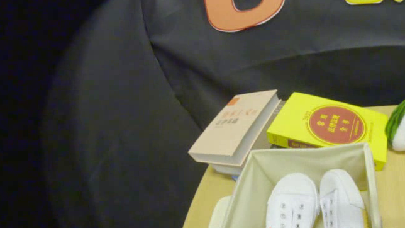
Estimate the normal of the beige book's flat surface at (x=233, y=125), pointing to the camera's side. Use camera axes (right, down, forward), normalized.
[-0.52, -0.77, -0.37]
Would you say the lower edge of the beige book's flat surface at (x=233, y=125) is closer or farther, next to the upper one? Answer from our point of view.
Closer
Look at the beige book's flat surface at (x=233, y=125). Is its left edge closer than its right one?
No
